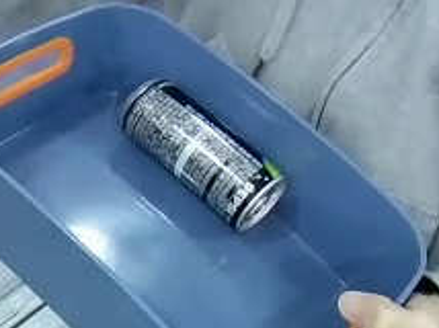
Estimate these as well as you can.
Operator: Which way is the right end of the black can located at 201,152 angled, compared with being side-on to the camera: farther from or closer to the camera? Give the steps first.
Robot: Ends: right 269,211; left 129,96
Axis, left to right (right, down, forward): [0.72, 0.62, -0.31]
Result: Closer.
